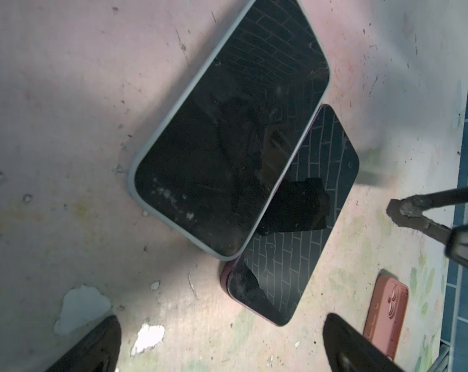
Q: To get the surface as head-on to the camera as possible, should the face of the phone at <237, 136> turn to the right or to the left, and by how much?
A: turn it left by 37°
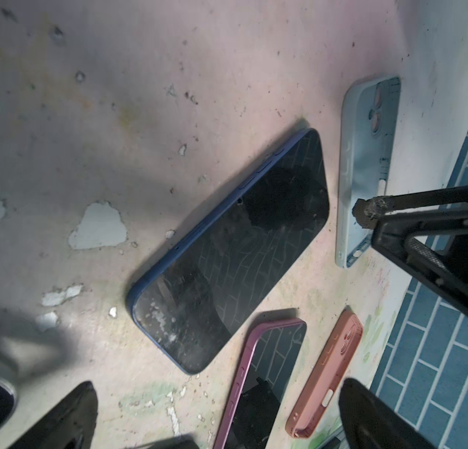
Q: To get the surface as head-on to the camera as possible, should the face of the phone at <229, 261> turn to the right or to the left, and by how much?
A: turn it left by 45°
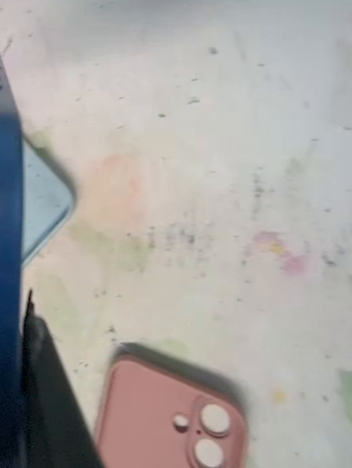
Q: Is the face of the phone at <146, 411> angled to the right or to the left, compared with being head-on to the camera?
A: left
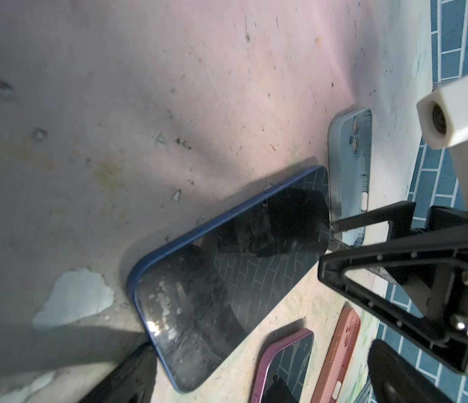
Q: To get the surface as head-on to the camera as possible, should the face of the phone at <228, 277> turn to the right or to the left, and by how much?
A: turn it left by 42°
